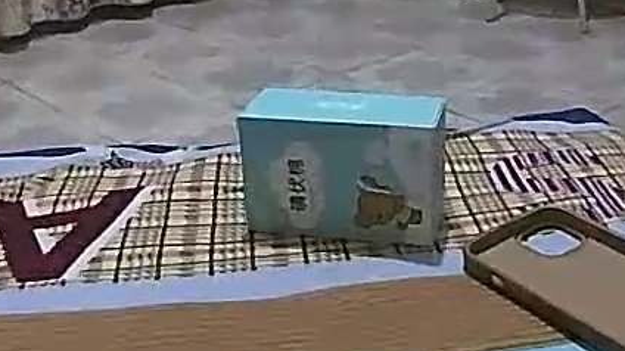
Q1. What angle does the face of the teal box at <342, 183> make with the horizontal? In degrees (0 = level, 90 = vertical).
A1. 87°

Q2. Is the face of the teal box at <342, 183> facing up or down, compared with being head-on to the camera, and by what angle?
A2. down by 23°

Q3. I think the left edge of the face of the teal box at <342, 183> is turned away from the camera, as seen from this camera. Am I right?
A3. yep

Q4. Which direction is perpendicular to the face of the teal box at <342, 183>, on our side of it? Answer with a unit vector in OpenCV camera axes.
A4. (-0.26, 0.37, -0.89)

